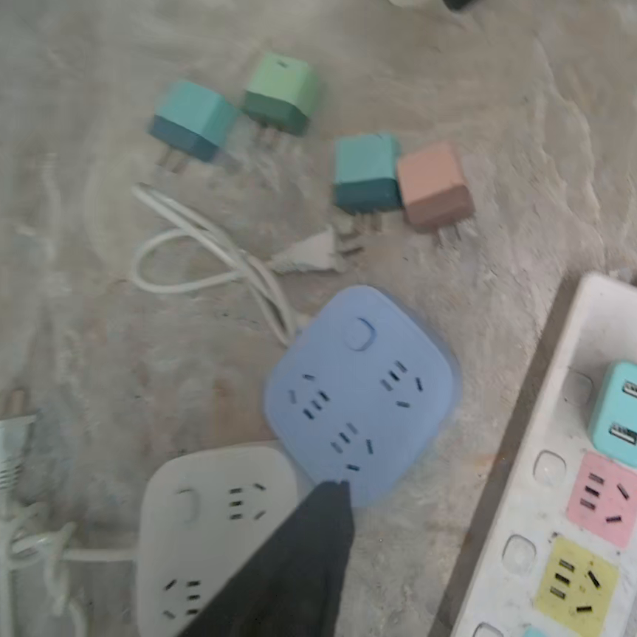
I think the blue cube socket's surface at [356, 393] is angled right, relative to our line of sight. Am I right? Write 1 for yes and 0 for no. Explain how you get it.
Normal (right, down, forward): x=-0.47, y=-0.09, z=-0.88
Result: 0
